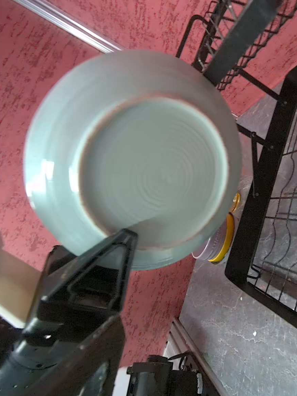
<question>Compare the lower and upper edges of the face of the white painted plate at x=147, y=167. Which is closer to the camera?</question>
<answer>Upper</answer>
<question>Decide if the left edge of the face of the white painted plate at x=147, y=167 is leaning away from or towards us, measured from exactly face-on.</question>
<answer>Towards</answer>
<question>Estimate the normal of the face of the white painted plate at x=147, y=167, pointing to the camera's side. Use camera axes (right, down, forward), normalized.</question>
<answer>[0.25, 0.30, -0.92]</answer>
